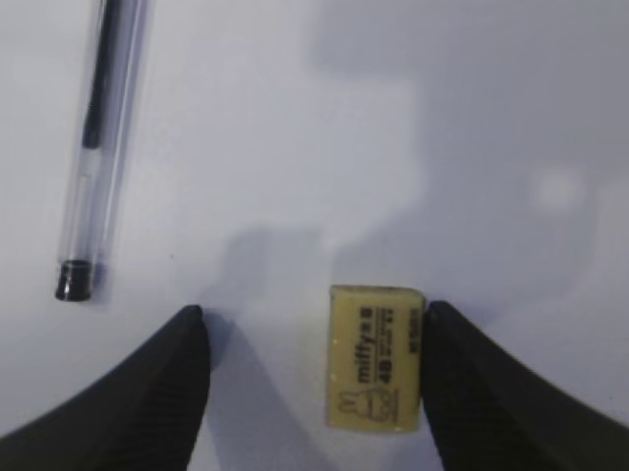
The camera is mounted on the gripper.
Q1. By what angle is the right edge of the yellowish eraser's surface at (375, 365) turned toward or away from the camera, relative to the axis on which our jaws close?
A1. Toward the camera by 5°

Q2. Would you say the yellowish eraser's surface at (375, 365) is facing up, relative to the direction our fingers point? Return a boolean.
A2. True

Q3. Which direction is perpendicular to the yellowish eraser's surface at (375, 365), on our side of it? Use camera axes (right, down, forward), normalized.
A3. [-0.07, 0.06, -1.00]

